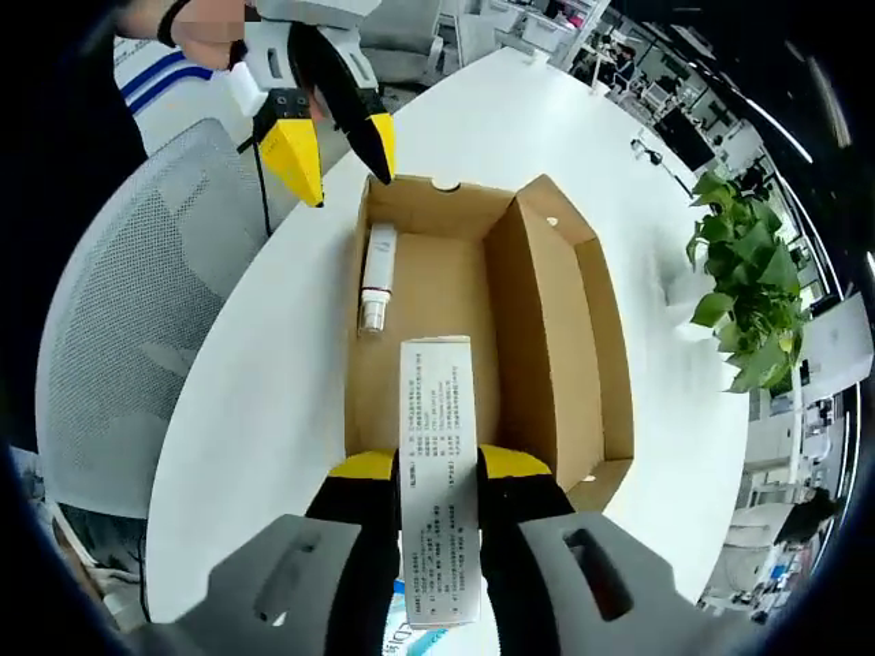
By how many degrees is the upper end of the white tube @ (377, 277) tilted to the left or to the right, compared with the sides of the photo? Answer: 6 degrees right
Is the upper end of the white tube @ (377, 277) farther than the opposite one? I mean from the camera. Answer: yes
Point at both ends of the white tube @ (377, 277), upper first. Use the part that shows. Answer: (384, 223) and (372, 331)
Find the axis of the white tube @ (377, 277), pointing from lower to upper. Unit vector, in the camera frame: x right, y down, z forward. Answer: (0.02, -0.96, 0.27)
